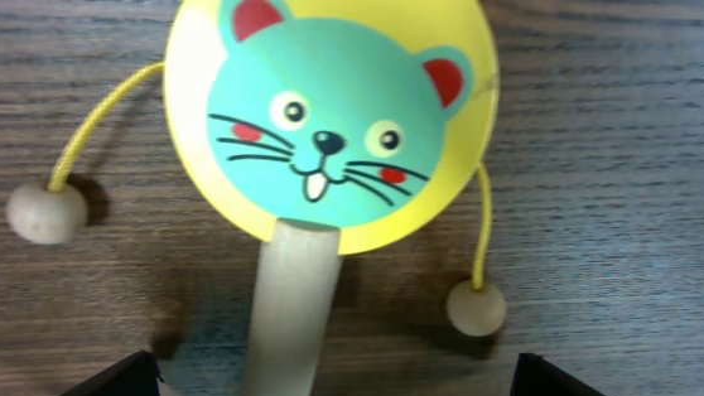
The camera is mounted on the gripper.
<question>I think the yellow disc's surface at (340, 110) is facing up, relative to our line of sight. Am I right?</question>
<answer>Nope</answer>
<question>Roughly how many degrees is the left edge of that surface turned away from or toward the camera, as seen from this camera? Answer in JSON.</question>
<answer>{"direction": "toward", "degrees": 1}</answer>
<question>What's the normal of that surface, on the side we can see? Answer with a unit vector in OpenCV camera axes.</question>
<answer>[0.04, 0.35, -0.93]</answer>
